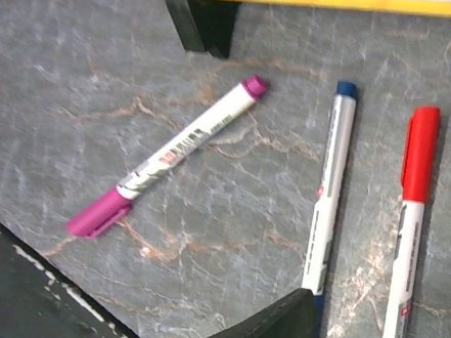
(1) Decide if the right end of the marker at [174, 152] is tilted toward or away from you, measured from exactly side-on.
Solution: Toward me.
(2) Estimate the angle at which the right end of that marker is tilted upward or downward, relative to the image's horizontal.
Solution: 40 degrees upward.
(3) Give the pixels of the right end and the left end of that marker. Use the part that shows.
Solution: [263, 79] and [74, 235]
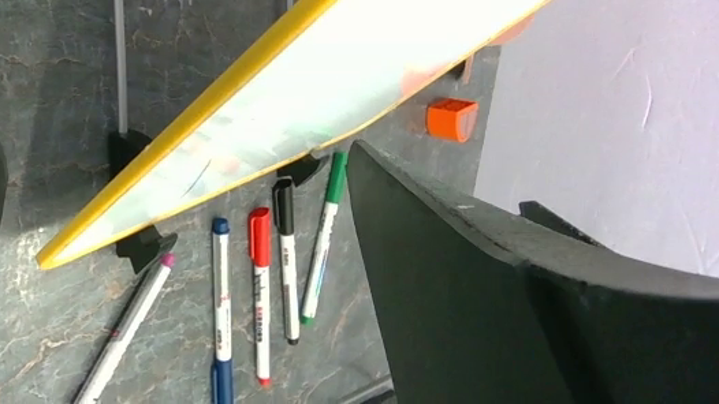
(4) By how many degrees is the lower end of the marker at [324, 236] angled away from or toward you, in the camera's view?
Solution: 5 degrees away from me.
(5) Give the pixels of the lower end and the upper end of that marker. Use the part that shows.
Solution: [305, 324] and [342, 152]
